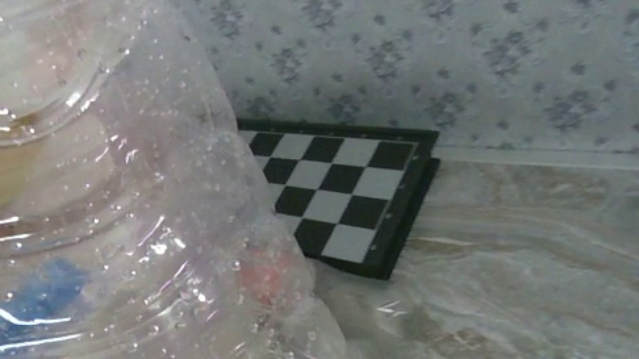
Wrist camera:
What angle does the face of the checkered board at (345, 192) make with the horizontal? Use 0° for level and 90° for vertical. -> 0 degrees
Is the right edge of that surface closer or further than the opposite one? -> closer
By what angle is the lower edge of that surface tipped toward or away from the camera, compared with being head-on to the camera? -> 44 degrees toward the camera
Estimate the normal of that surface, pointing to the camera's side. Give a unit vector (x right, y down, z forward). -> (-0.23, -0.69, -0.68)
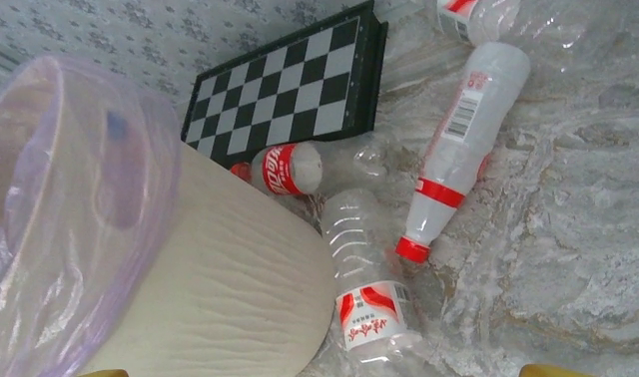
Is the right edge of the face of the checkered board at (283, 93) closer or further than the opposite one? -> closer
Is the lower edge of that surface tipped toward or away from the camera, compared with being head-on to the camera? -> toward the camera
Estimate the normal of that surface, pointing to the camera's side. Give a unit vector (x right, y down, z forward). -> (-0.58, -0.38, -0.72)
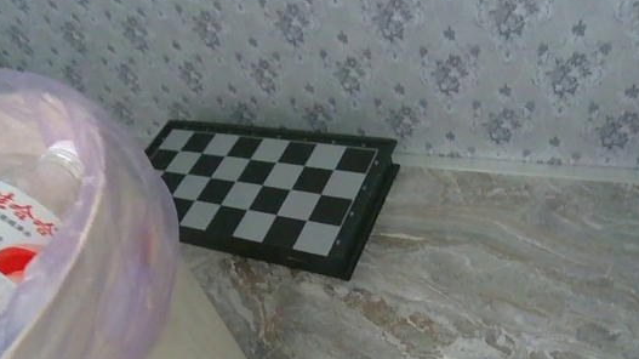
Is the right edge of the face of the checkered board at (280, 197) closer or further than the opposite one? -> closer
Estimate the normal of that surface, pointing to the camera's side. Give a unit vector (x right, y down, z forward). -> (-0.23, -0.70, -0.68)
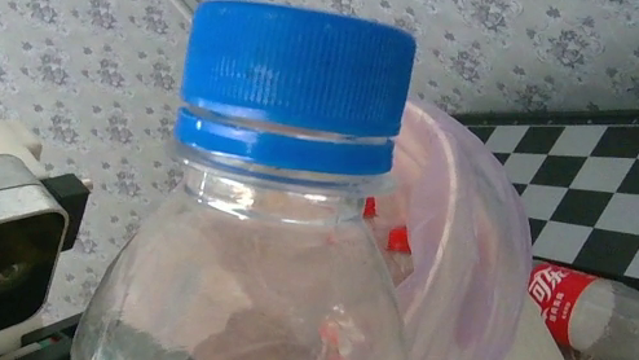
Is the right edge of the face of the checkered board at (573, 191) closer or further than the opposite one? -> closer
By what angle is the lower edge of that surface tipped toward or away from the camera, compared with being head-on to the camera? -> 41 degrees toward the camera
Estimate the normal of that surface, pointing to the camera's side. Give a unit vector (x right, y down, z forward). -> (-0.57, -0.64, -0.52)
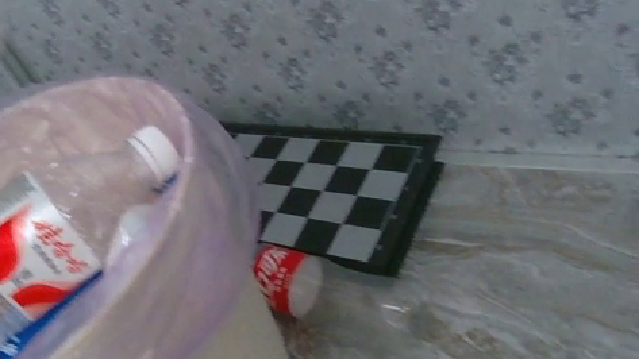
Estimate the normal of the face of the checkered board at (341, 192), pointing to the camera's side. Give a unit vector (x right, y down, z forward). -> (-0.24, -0.70, -0.67)
